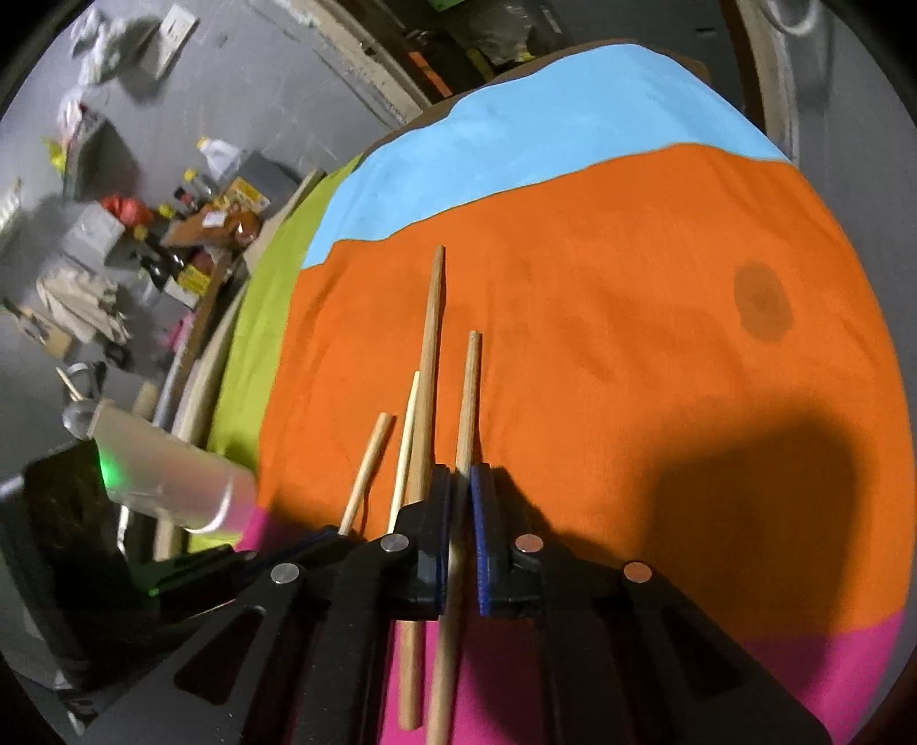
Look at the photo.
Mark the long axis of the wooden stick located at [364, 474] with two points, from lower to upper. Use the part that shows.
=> [342, 535] and [388, 413]
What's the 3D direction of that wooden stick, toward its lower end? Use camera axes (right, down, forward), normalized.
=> x=-0.33, y=0.90, z=-0.30
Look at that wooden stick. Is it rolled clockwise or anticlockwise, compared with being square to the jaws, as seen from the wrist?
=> Clockwise
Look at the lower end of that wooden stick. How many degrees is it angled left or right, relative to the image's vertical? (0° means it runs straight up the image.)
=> 21 degrees left
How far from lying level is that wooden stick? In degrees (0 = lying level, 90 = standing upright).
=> 4 degrees
